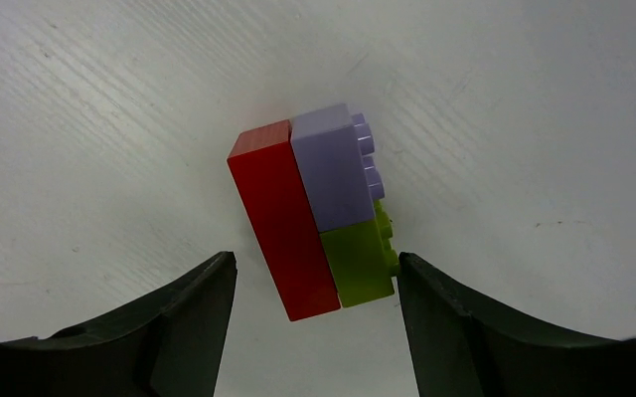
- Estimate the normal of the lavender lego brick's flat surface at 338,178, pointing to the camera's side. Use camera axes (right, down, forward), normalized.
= (0.03, 0.36, -0.93)
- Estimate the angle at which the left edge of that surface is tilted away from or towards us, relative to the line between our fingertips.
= Towards by 2°.
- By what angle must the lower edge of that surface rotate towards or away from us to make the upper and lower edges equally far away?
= Turn it towards us by 18°.
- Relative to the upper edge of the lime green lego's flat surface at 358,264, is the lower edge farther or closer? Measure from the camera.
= Farther.
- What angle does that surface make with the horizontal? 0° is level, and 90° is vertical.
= 1°.
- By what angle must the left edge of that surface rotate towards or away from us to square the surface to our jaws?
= Turn it away from us by 4°.
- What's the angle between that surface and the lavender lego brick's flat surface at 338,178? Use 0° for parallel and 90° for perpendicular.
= 4°.
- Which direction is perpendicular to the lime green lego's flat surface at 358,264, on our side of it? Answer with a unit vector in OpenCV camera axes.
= (0.07, 0.41, -0.91)
